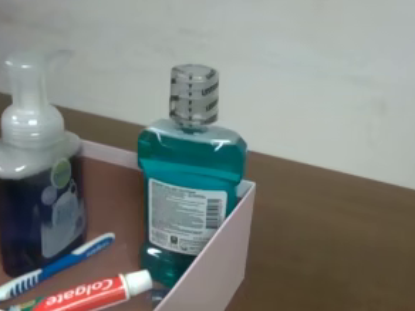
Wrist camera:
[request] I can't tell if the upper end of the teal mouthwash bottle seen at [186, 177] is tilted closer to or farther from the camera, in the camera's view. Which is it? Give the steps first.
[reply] Ends: upper [204, 66]; lower [169, 286]
Axis, lower to upper (right, down, forward): [0.17, -0.91, -0.38]
Result: closer
